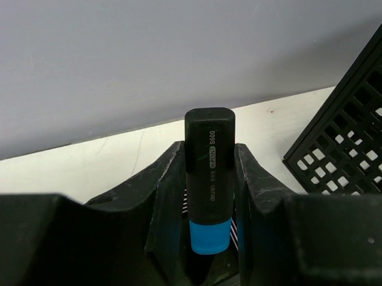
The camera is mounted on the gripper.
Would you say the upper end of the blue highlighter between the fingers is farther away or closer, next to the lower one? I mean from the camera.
closer
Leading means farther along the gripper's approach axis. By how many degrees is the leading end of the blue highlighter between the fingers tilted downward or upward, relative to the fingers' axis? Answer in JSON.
{"direction": "up", "degrees": 60}
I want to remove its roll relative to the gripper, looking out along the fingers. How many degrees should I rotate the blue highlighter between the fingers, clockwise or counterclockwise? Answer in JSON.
{"turn": "none", "degrees": 0}
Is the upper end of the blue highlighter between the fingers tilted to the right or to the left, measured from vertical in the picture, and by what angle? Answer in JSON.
{"direction": "left", "degrees": 1}
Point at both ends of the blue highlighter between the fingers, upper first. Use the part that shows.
209,108 and 212,254
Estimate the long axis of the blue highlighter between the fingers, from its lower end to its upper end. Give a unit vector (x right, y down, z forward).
[-0.04, -0.90, -0.43]
